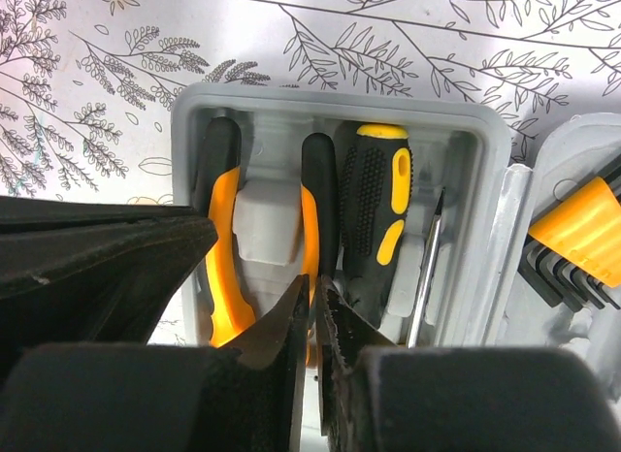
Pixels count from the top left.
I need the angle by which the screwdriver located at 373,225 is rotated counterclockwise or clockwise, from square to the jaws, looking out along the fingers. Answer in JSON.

{"direction": "CW", "degrees": 3}

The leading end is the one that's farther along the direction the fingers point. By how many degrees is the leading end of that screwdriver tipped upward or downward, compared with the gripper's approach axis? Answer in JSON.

{"direction": "up", "degrees": 64}

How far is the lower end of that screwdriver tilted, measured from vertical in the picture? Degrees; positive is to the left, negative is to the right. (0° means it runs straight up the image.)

6

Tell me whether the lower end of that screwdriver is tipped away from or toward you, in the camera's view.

Away

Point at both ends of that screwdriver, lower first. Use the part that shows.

361,325 and 384,124

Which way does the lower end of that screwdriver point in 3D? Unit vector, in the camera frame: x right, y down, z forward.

(-0.04, 0.92, 0.39)

